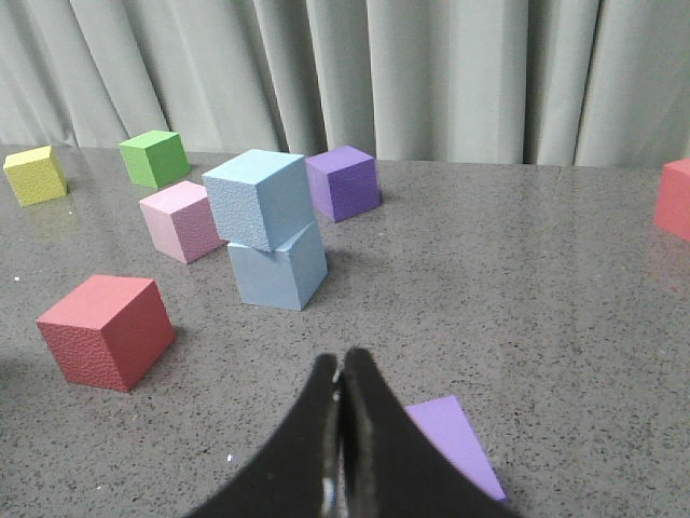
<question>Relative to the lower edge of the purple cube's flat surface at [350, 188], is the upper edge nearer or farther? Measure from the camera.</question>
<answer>nearer</answer>
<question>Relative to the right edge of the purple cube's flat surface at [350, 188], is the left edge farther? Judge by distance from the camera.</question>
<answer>no</answer>
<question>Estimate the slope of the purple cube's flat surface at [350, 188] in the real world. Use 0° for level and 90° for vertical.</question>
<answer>89°</answer>
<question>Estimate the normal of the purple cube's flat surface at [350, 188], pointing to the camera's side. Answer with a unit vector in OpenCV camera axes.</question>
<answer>[0.50, 0.39, -0.78]</answer>
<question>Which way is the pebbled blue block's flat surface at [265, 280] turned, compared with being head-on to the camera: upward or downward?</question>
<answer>down</answer>
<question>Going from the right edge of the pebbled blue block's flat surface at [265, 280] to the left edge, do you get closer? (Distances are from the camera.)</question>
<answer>no</answer>
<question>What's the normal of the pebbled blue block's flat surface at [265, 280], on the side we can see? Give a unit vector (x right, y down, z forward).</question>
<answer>[-0.37, 0.53, -0.76]</answer>
